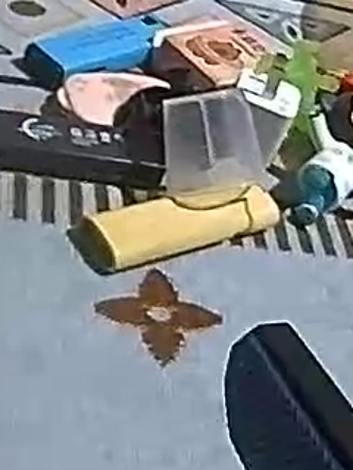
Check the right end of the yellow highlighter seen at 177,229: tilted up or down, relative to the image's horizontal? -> up
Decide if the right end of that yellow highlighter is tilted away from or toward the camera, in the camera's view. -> away
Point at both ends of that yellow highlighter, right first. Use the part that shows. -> 278,207 and 75,249
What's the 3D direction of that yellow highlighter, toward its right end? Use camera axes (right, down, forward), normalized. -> x=0.82, y=-0.16, z=0.55
